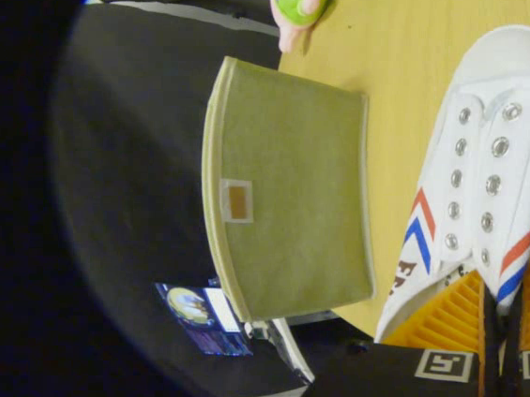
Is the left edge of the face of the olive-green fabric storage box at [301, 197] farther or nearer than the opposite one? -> nearer
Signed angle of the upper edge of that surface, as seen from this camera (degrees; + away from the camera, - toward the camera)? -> -4
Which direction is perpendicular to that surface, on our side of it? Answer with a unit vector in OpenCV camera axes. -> (0.24, 0.07, -0.97)
